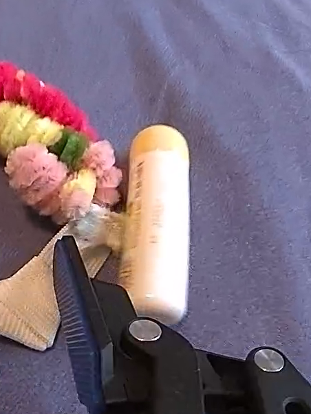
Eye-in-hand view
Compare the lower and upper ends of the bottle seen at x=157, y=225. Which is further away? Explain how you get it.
Ends: lower x=151, y=325; upper x=158, y=125
Axis, upper to lower (right, down, forward): x=-0.01, y=0.86, z=-0.51
Result: The upper end

